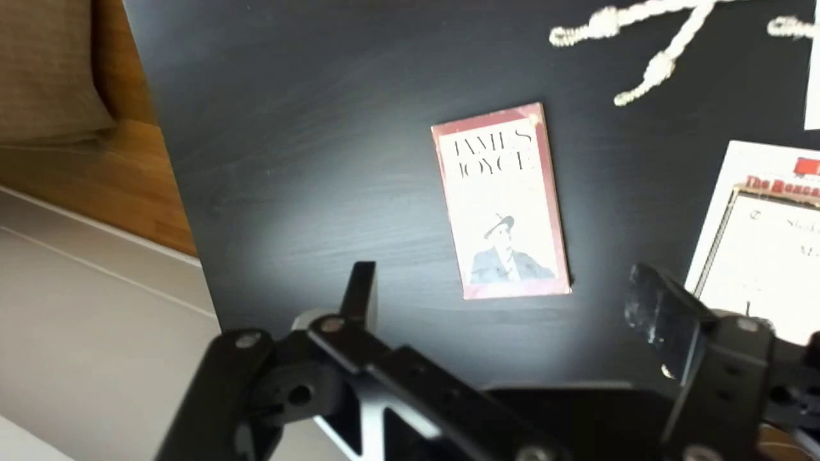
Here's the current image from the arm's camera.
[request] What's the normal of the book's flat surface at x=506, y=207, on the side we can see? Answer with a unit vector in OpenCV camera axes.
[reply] (-0.38, 0.26, -0.89)
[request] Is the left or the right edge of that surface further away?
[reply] Left
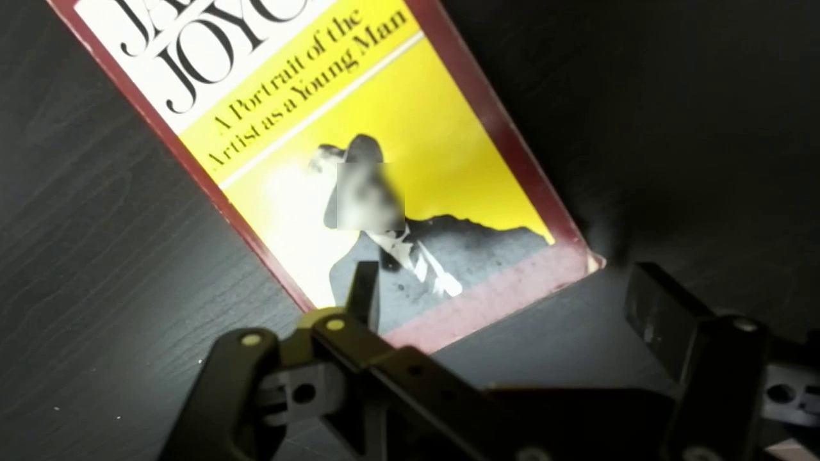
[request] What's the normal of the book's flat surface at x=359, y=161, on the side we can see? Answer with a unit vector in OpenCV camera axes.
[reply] (-0.14, 0.37, -0.92)
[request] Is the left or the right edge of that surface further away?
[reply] Left
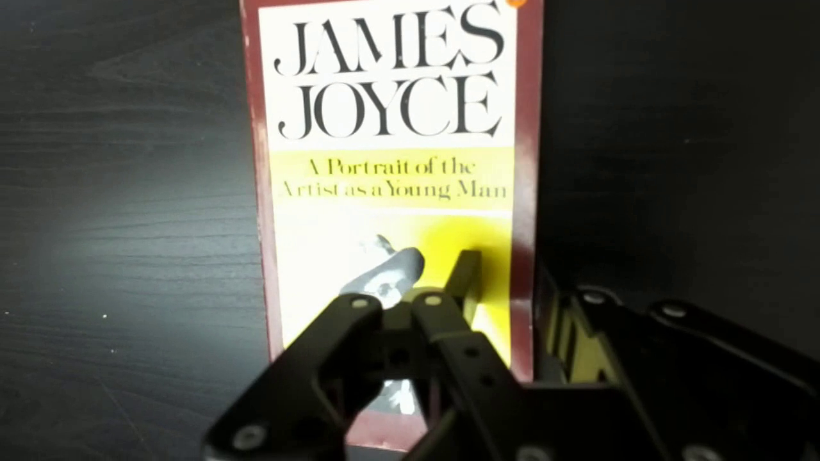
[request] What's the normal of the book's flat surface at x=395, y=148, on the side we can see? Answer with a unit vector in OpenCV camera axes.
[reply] (-0.26, 0.18, -0.95)
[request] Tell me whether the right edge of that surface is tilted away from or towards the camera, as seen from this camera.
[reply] Towards
